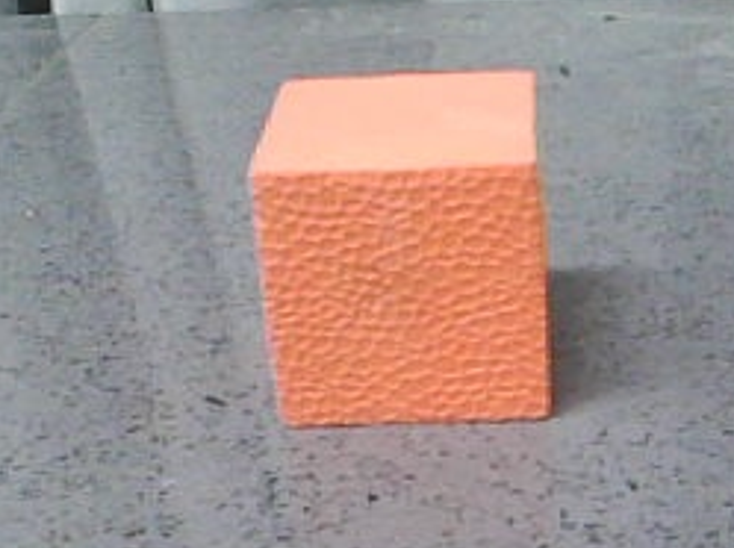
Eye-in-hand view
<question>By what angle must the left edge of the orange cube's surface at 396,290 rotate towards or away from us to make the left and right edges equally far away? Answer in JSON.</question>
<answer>{"turn": "towards", "degrees": 4}</answer>
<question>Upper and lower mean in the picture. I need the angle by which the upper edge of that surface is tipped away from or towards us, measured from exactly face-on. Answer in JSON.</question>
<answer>{"direction": "towards", "degrees": 26}</answer>
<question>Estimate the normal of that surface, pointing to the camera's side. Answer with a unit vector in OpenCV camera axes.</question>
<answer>x=-0.08, y=0.42, z=-0.90</answer>
